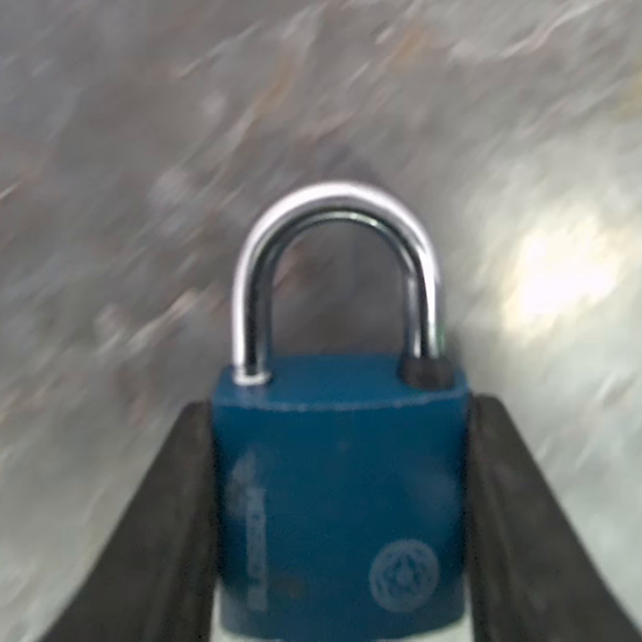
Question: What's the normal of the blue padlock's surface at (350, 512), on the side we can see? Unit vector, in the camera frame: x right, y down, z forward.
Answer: (0.05, 0.34, -0.94)

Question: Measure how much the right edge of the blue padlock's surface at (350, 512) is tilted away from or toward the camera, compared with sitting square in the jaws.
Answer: 3° away.

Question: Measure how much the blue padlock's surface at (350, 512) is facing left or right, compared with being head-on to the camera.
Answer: 6° right.

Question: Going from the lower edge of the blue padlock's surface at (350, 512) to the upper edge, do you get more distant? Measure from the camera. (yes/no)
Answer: No.

